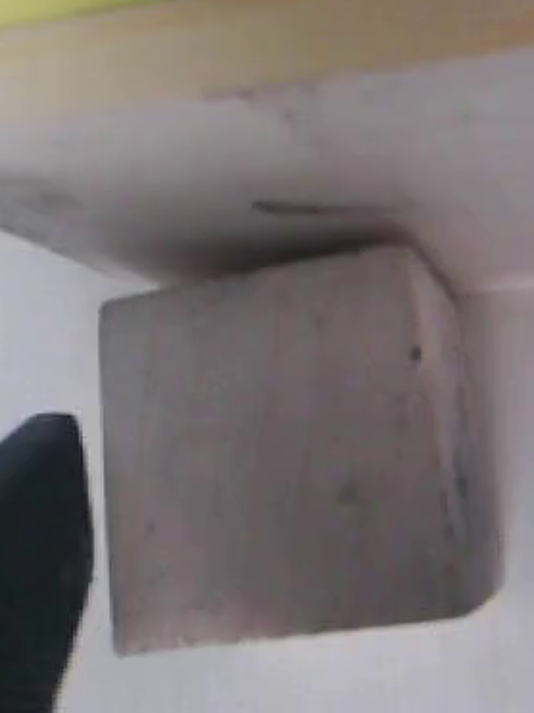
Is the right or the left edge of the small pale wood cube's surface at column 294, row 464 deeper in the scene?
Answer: Left.
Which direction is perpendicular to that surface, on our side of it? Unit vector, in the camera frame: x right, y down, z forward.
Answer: [-0.33, -0.13, -0.93]
